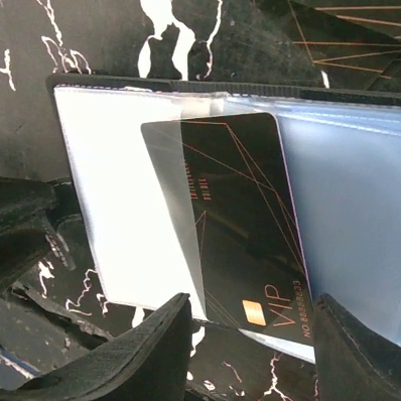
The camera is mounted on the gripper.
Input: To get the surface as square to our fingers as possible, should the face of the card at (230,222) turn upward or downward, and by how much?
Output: turn it 17 degrees downward
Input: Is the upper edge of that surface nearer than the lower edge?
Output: yes
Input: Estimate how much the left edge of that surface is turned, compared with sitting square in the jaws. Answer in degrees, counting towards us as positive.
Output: -25
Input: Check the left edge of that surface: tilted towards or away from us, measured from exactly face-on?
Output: away from us
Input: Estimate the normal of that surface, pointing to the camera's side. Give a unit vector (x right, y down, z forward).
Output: (-0.51, 0.41, -0.75)
